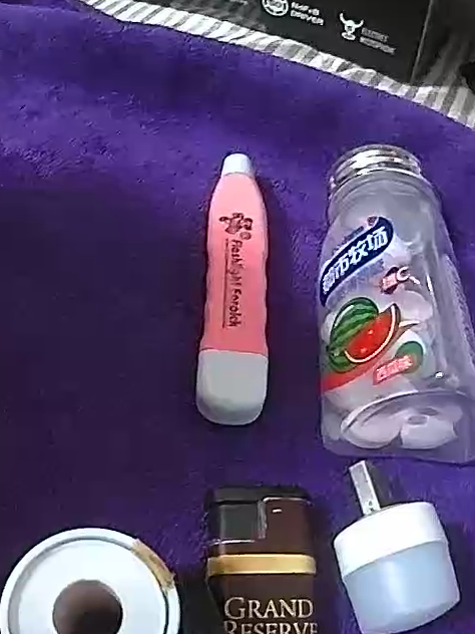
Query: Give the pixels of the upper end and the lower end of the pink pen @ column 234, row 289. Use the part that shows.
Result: column 235, row 153 and column 228, row 425
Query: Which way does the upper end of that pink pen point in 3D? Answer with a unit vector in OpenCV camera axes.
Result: [0.03, -0.80, 0.60]
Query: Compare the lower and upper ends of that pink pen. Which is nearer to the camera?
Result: Lower
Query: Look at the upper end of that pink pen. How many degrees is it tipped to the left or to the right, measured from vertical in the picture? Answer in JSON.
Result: {"direction": "right", "degrees": 1}
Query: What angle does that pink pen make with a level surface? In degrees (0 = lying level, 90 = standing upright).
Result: 2 deg
